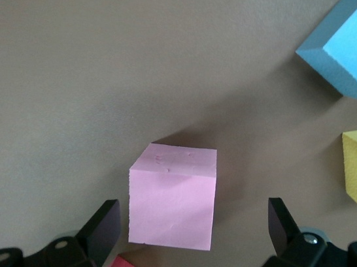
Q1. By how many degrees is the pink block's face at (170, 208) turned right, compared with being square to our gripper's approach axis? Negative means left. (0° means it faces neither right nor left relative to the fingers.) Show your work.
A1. Normal (right, down, forward): x=-0.14, y=0.27, z=-0.95
Fingers: x=0.12, y=-0.20, z=0.97
Result: -1

